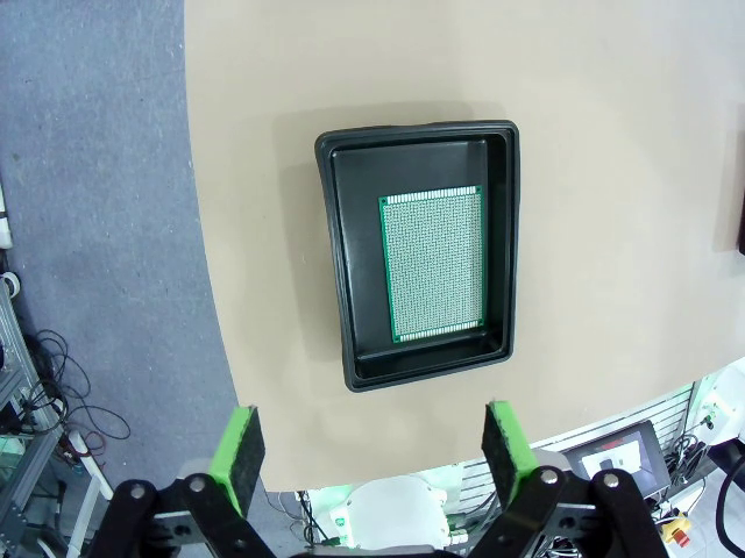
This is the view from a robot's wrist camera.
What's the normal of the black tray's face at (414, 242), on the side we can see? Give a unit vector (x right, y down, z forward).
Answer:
x=0.20, y=0.36, z=-0.91
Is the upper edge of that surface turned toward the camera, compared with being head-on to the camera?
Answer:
Yes
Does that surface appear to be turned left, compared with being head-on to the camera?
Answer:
No
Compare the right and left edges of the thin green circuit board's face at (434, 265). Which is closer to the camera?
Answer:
Left
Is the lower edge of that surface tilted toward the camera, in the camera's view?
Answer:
No
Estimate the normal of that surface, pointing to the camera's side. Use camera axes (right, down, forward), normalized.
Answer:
x=0.19, y=0.36, z=-0.91
